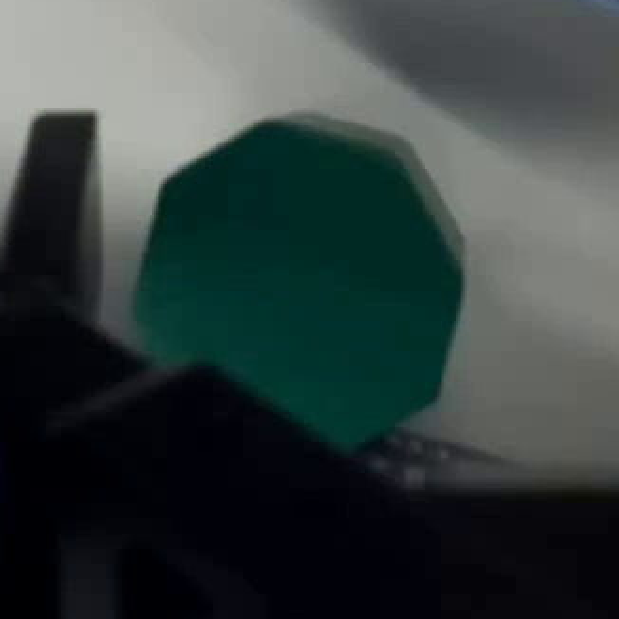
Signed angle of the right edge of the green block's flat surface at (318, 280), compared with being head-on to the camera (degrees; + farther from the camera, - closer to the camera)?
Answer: -6
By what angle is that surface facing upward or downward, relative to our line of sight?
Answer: 6 degrees down.
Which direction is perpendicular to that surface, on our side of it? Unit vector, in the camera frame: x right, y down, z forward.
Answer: [-0.11, 0.12, -0.99]
